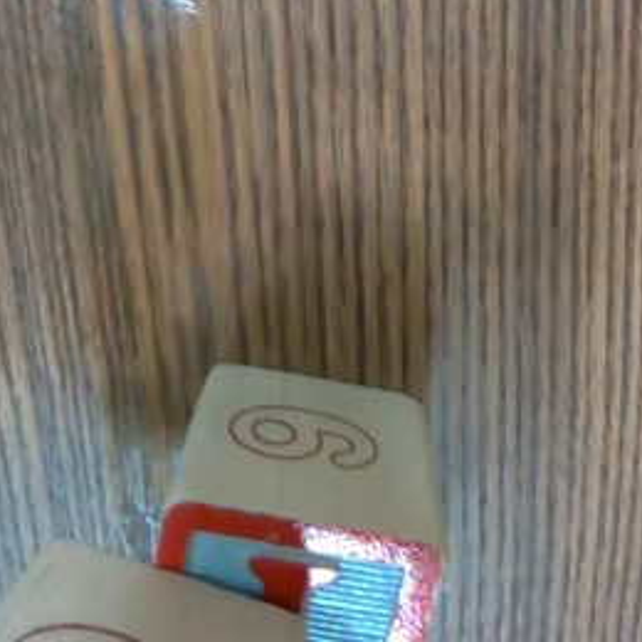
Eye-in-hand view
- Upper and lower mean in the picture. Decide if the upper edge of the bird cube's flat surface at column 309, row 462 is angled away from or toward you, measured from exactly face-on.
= Away
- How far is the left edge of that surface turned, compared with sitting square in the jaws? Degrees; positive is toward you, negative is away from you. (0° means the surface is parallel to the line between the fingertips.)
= 10
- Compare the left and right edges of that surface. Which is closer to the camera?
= Left
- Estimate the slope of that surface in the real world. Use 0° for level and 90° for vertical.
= 90 degrees
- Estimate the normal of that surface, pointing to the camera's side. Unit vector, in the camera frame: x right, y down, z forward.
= (0.17, -0.89, -0.43)
